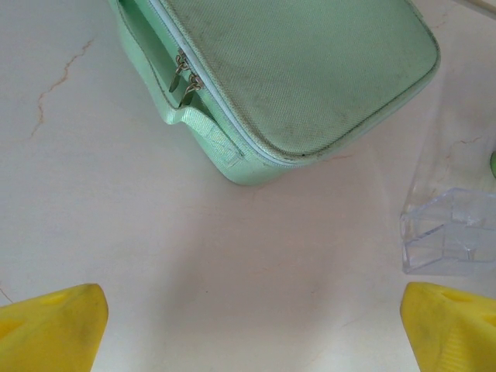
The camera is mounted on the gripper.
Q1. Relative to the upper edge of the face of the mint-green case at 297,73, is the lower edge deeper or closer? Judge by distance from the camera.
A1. Closer

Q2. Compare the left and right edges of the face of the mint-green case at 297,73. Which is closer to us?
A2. Left

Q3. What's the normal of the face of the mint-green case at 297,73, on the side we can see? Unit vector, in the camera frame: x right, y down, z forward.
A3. (0.34, -0.20, -0.92)

